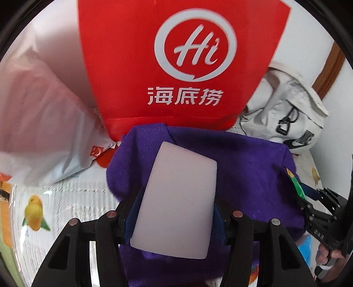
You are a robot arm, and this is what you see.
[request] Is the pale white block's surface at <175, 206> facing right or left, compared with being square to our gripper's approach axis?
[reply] Right
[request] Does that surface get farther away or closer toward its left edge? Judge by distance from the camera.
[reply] Closer
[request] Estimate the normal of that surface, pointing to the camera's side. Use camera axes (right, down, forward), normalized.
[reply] (0.17, -0.51, -0.84)
